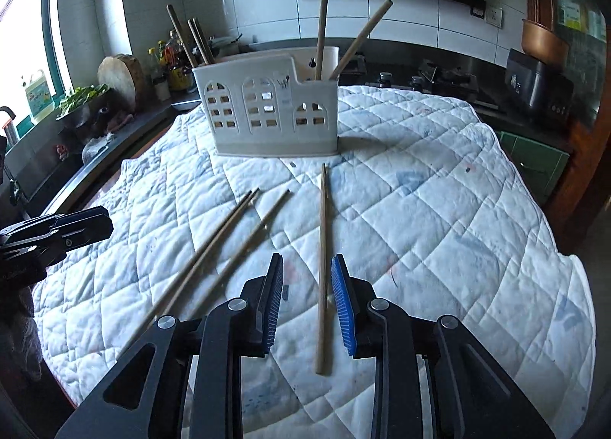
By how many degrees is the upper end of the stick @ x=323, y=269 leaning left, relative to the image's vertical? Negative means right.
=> -1
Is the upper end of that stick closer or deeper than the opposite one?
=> deeper
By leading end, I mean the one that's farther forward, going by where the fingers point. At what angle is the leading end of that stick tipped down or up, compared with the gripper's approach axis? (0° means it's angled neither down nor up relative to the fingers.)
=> 30° up
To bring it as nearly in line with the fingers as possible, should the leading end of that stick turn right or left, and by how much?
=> turn it 4° left
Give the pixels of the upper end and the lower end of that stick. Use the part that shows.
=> x=323, y=163 and x=320, y=374
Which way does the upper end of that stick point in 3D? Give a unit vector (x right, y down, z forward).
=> [0.05, -0.75, 0.65]
